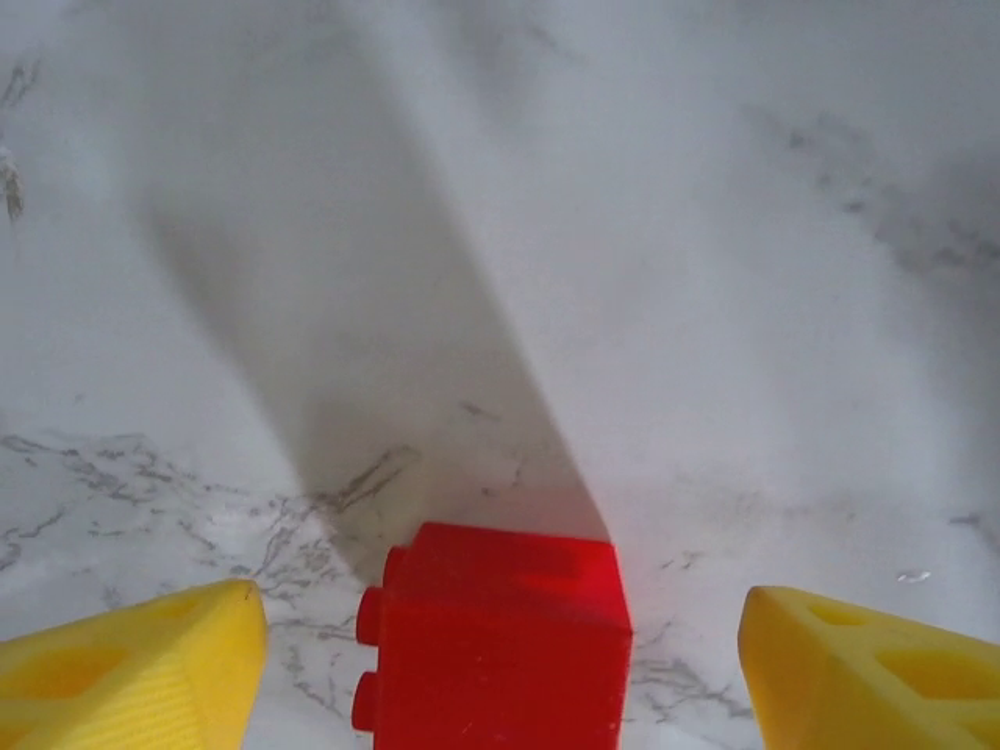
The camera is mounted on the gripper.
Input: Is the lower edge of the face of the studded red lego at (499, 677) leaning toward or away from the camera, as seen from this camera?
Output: Away
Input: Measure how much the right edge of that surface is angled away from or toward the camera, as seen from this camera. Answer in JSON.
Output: {"direction": "toward", "degrees": 6}
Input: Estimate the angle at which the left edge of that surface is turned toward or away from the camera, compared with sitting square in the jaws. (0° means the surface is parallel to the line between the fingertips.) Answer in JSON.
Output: {"direction": "away", "degrees": 5}
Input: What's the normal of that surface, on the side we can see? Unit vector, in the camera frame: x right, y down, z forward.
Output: (-0.09, 0.10, -0.99)
